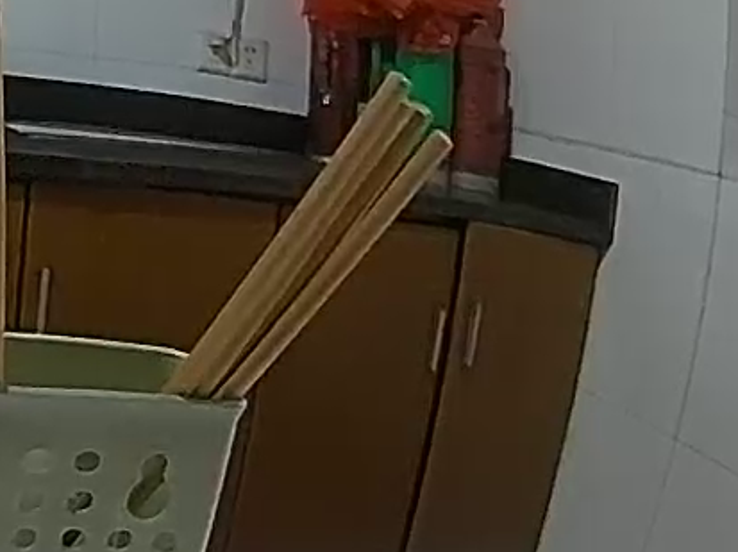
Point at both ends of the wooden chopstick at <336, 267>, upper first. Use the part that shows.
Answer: <441, 132> and <226, 399>
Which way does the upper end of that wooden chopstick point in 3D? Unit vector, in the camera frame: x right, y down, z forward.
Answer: (0.65, -0.73, -0.20)
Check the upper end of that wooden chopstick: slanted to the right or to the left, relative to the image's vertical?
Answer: Right.
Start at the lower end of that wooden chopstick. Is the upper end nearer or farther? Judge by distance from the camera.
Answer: Nearer.
